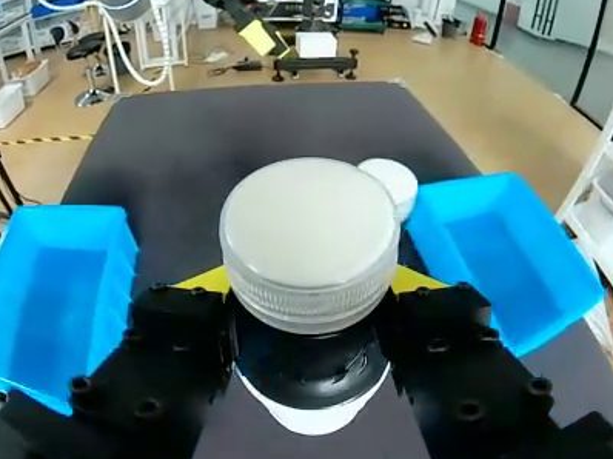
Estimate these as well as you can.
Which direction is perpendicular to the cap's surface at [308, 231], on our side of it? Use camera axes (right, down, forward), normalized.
(-0.04, -0.51, -0.86)
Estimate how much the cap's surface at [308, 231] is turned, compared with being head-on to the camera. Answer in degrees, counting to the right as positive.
-2
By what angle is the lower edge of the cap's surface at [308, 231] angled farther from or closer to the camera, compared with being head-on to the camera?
30 degrees closer
